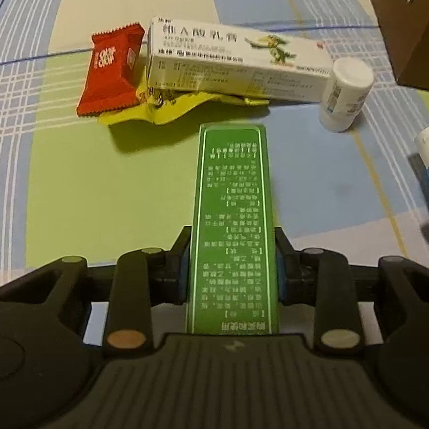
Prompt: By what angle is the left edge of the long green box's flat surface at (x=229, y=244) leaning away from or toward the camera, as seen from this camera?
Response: Away by 3°.

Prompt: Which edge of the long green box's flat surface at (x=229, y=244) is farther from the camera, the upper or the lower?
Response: Upper.

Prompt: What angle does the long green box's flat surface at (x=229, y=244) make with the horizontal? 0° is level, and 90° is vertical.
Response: 10°.

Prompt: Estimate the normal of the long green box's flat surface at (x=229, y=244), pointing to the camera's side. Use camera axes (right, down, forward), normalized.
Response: x=-0.08, y=-0.49, z=-0.87

